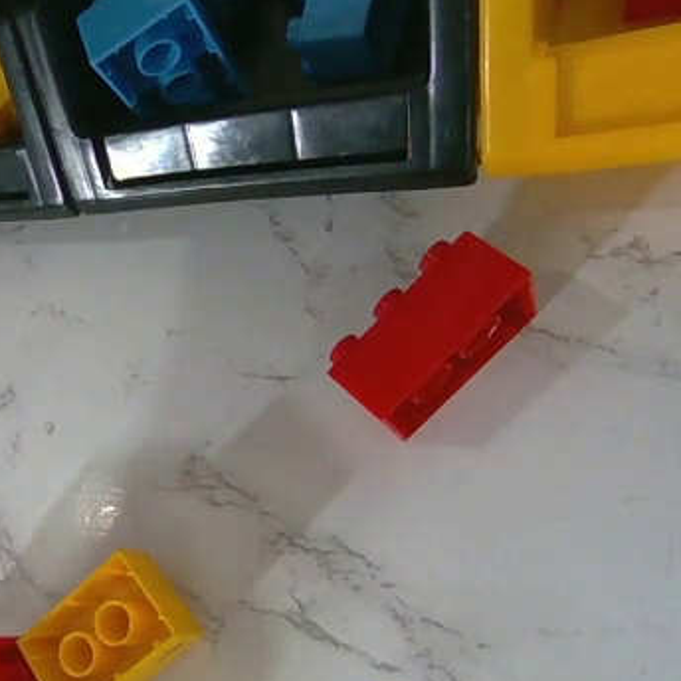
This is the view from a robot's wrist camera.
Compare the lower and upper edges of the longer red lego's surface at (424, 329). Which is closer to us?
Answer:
Lower.
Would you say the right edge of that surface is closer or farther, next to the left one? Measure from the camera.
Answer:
Closer.
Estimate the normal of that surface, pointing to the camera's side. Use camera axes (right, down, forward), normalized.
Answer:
[-0.25, -0.29, -0.93]
